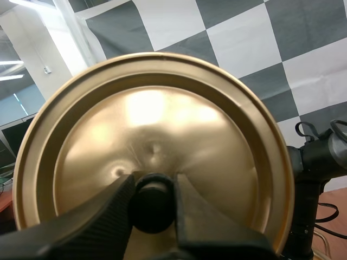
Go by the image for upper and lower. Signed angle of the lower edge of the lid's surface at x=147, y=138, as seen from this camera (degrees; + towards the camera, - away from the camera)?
0
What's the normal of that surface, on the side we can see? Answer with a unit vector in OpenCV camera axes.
x=0.02, y=-0.04, z=-1.00
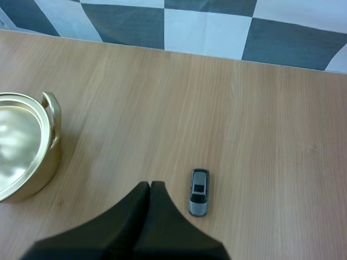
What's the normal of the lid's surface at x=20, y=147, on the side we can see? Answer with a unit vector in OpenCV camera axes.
x=0.02, y=-0.38, z=-0.92
